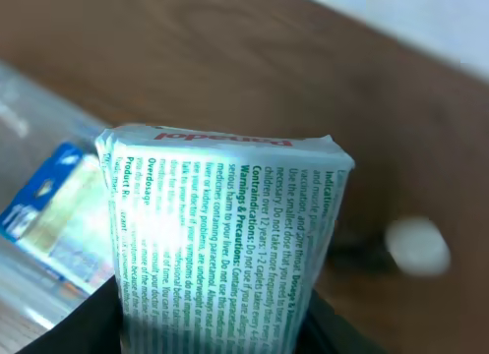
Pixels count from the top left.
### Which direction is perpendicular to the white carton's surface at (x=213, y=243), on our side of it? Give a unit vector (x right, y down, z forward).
[0.07, 0.20, -0.98]

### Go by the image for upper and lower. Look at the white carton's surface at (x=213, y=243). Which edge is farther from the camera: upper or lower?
lower

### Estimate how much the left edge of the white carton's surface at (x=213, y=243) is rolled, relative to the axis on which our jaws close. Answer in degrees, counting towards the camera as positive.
-3

